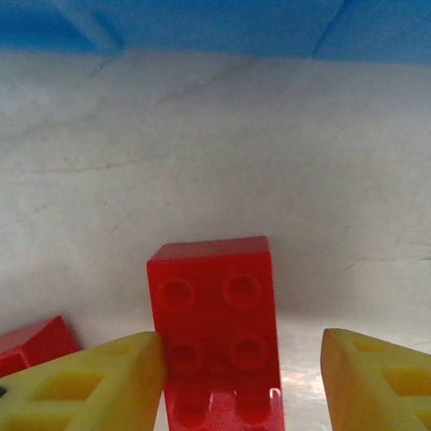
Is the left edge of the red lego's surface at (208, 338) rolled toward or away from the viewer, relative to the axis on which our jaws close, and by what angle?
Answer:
2° away.
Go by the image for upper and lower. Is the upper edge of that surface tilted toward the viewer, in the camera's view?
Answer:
Yep.
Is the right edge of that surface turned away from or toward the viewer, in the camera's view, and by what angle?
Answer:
8° toward.
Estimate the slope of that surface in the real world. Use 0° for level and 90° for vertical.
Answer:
3°.
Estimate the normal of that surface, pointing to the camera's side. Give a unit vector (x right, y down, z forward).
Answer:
x=-0.11, y=0.11, z=-0.99
